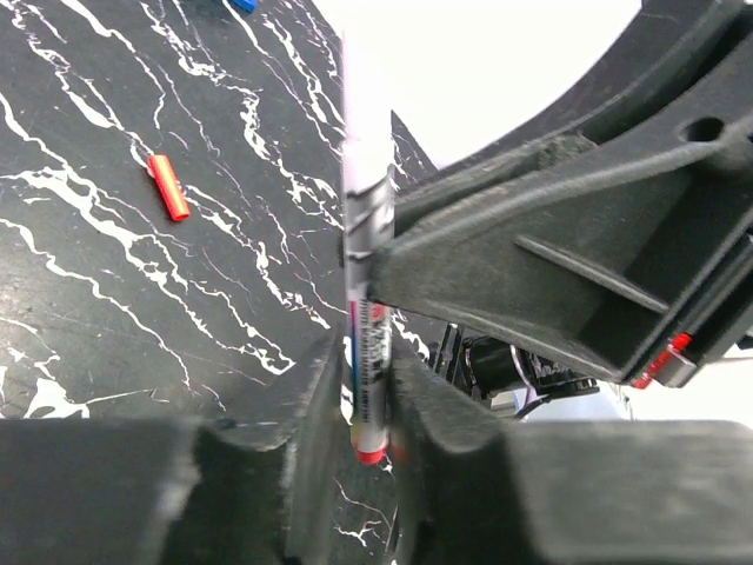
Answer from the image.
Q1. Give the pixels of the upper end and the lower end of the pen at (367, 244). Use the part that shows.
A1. (363, 7) and (370, 463)

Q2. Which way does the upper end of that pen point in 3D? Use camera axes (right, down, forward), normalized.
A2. (0.00, -0.86, -0.51)

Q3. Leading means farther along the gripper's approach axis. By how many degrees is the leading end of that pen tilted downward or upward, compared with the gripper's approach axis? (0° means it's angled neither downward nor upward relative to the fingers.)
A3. up by 71 deg

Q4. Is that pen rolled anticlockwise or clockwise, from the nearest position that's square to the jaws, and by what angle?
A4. anticlockwise by 1 deg

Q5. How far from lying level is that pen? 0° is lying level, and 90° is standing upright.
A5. 36 deg

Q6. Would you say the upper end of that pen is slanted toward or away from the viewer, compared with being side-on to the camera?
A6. toward

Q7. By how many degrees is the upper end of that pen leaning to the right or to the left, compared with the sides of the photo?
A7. left by 1 deg

